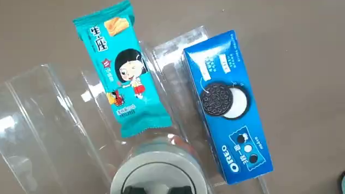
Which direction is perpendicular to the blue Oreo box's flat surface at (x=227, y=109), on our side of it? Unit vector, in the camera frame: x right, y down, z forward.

[0.02, 0.01, -1.00]

